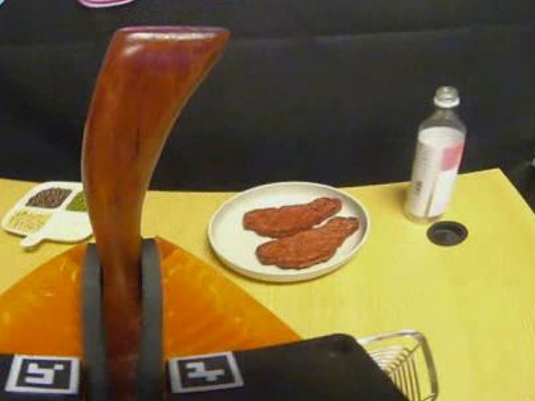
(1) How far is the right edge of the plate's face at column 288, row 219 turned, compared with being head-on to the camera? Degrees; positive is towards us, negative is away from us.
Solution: 6
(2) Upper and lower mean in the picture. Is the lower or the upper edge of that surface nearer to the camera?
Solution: lower
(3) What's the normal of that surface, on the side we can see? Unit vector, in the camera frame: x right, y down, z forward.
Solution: [-0.10, -0.79, -0.60]
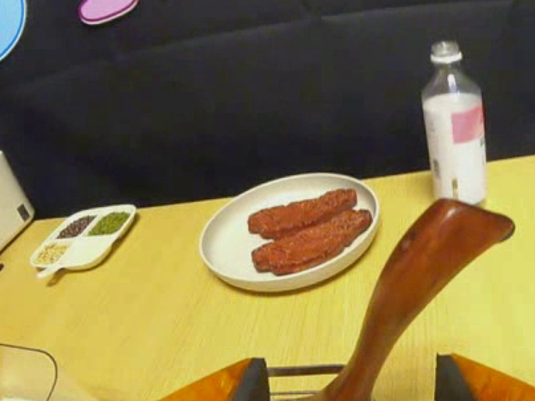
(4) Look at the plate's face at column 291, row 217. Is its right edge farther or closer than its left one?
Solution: closer
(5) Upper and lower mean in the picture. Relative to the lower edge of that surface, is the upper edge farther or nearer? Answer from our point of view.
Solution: farther
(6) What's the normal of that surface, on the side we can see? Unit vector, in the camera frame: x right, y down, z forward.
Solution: [-0.35, -0.81, -0.47]
